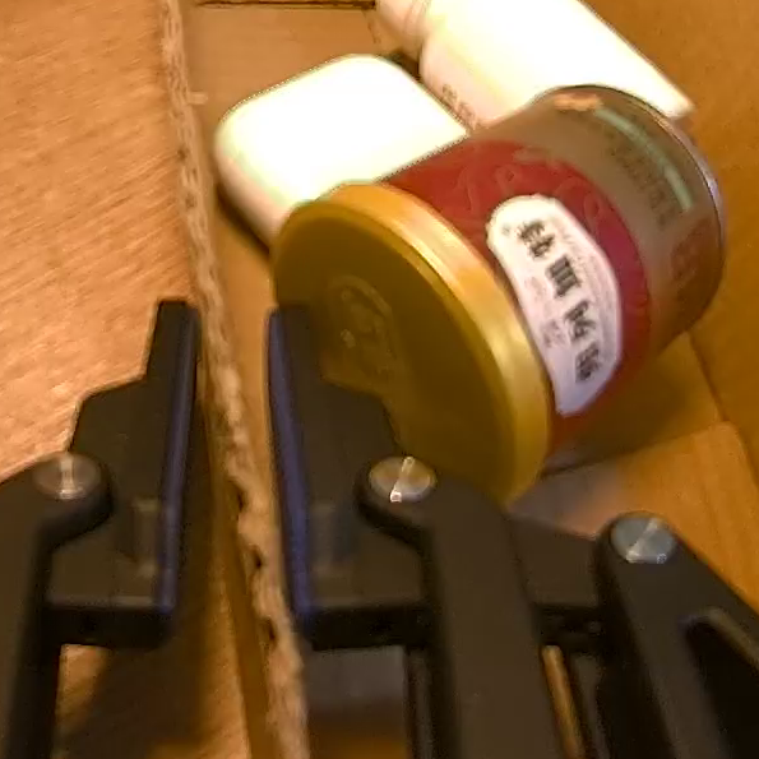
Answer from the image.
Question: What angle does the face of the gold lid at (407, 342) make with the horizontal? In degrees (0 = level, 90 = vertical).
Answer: 83°

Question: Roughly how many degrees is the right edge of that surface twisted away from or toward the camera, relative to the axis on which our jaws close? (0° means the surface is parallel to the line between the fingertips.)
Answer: toward by 53°

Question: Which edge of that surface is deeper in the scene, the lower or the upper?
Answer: lower

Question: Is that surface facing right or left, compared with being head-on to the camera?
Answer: left

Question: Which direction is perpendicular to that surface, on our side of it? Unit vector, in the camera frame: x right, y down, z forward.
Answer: (-0.69, 0.47, -0.56)

